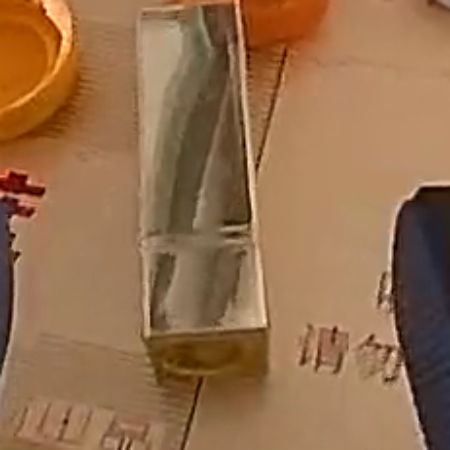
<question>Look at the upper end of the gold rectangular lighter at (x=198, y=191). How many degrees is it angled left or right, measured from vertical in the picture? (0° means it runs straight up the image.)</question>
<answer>left by 4 deg</answer>
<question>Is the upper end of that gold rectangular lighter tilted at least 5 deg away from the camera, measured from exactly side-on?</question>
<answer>yes</answer>
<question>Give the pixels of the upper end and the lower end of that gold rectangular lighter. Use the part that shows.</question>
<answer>(x=185, y=3) and (x=211, y=378)</answer>
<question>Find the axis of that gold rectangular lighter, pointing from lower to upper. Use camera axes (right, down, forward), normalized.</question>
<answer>[-0.07, -0.89, 0.44]</answer>
